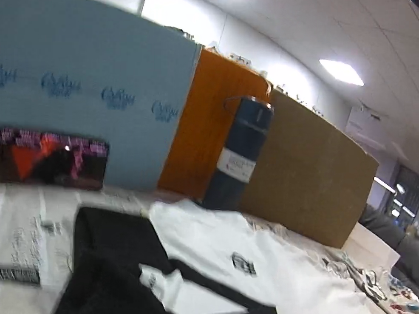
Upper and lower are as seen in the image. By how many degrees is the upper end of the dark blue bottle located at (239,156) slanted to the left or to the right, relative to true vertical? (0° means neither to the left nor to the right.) To the left by 1°
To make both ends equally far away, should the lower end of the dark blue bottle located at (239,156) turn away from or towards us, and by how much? Turn it towards us by 5°
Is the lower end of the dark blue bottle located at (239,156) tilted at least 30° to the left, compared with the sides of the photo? No
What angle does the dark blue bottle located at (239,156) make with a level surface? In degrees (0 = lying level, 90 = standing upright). 89°
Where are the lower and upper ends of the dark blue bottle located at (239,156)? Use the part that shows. (215,212) and (259,100)
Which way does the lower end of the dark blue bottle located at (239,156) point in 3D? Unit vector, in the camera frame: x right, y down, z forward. (-0.37, 0.92, 0.12)
